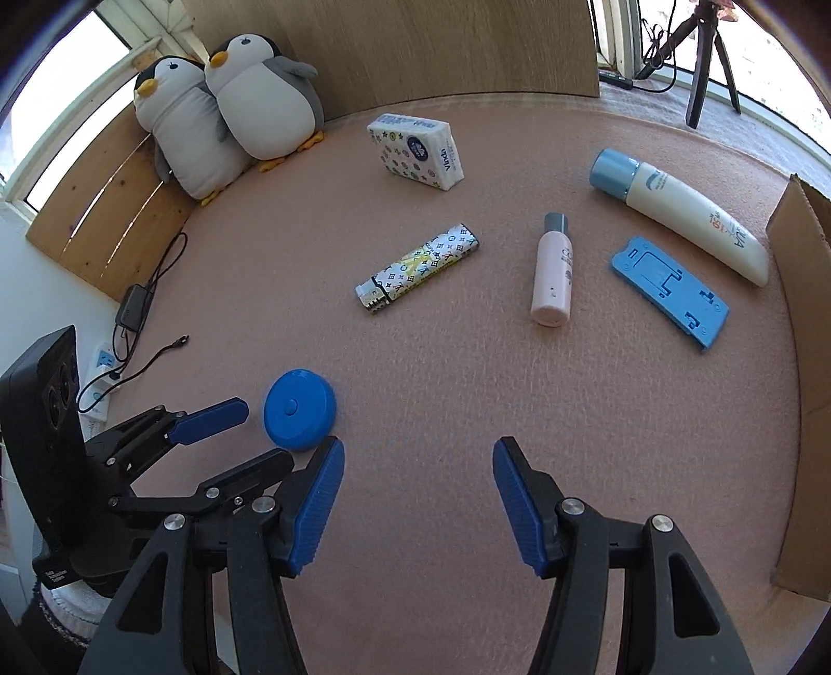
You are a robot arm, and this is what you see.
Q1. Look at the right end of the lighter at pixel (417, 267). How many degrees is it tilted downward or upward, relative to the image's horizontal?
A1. 33° up

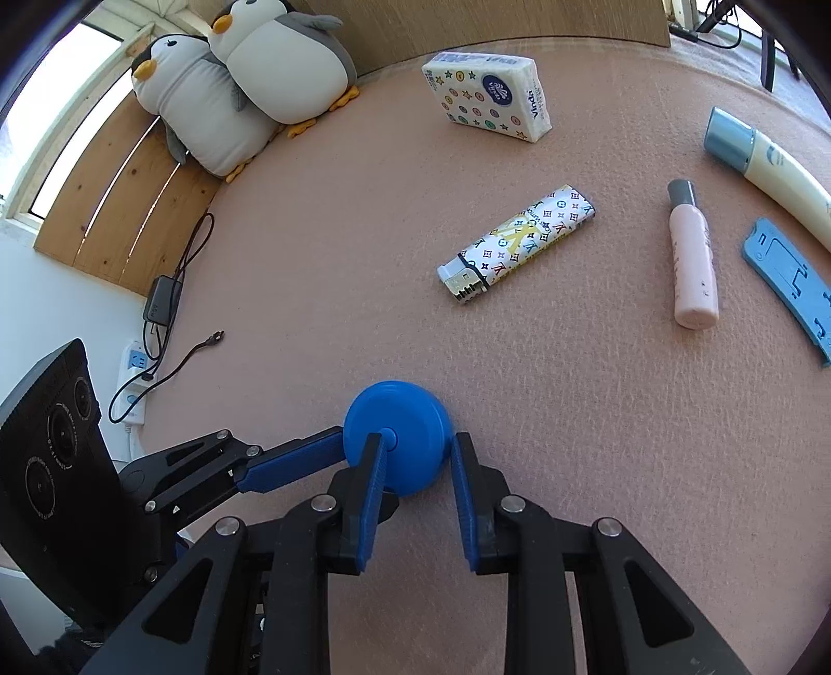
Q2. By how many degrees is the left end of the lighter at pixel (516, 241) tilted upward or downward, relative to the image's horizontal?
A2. 35° down

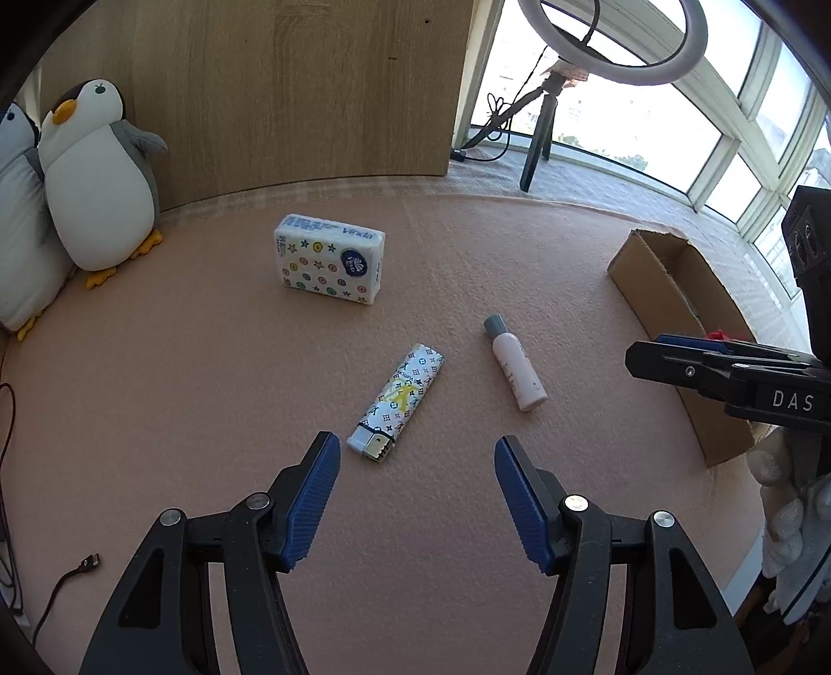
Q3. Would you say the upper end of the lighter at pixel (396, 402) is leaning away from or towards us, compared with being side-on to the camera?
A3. away

